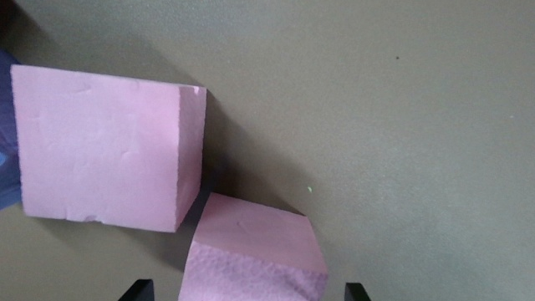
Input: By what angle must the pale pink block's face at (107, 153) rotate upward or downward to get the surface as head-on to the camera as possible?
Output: Turn it 13 degrees up.
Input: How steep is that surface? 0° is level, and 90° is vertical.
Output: 1 degree.
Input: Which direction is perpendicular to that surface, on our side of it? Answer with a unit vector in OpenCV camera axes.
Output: [0.02, 0.19, -0.98]
